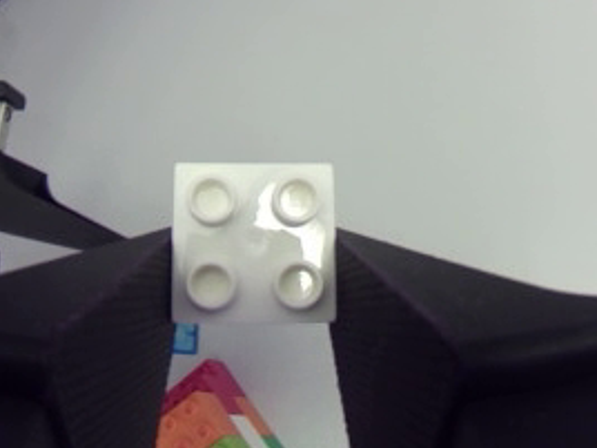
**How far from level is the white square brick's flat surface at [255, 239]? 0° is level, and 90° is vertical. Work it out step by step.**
Normal (right, down, forward): (0.11, -0.08, -0.99)
Up: (-0.42, -0.35, -0.84)
Result: 35°

